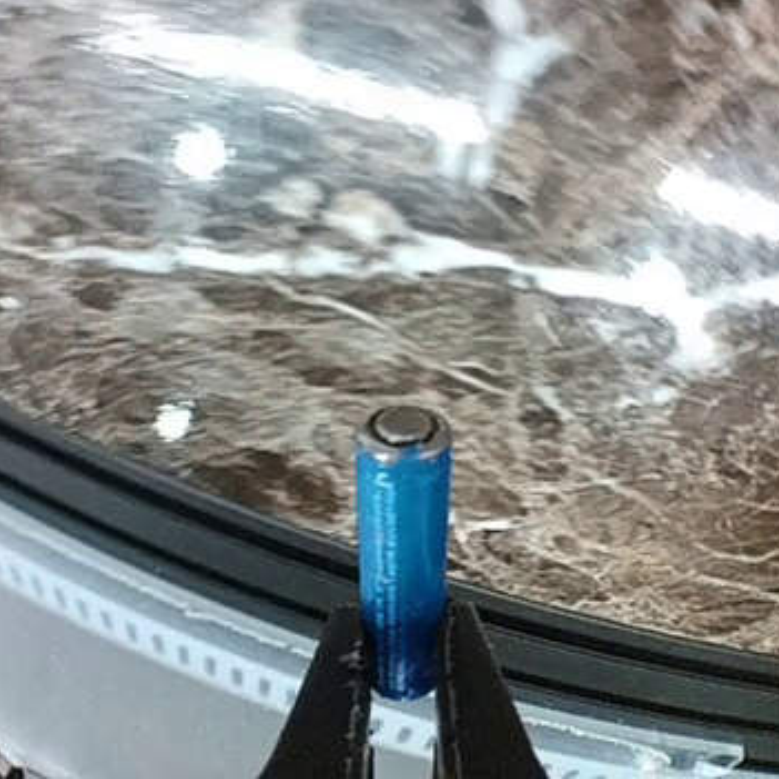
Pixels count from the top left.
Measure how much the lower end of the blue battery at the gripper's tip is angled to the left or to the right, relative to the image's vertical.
Right by 1°

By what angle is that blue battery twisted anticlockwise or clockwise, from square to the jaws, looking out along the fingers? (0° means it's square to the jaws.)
0°

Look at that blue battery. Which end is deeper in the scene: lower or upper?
Lower

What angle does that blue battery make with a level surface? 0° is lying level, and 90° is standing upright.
12°

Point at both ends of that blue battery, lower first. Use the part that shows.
(407,700) and (403,407)

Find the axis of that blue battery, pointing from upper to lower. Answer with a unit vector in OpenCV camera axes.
(0.02, 0.88, 0.48)

